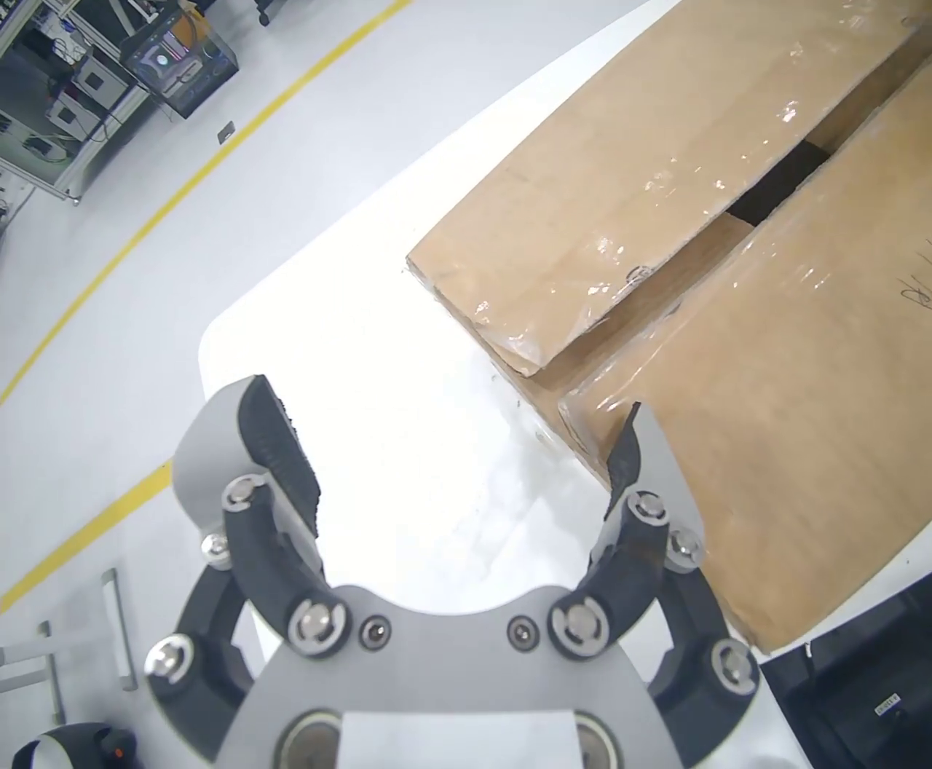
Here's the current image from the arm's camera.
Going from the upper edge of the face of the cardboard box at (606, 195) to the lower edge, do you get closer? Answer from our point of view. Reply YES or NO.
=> YES
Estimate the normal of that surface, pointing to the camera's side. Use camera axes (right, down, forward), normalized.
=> [-0.33, -0.22, -0.92]
